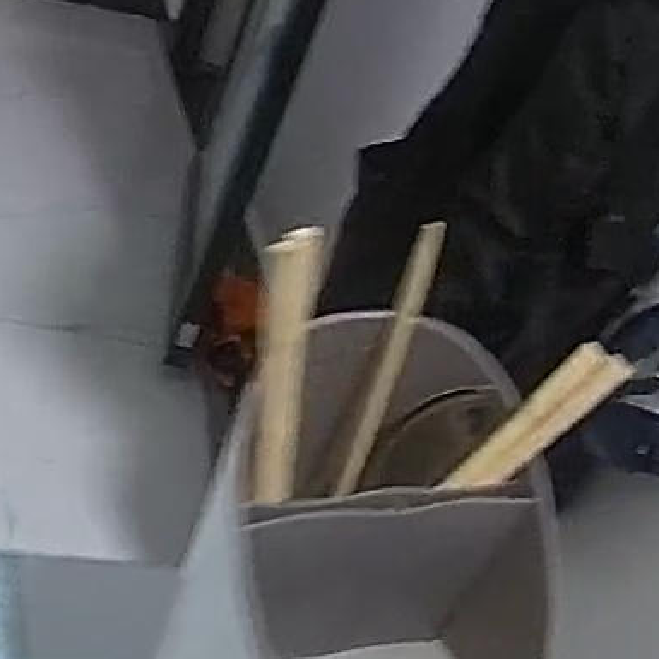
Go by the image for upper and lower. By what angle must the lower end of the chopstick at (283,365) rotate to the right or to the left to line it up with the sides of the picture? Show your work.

Ends: lower (268,505); upper (295,226)
Result: turn it right by 6 degrees

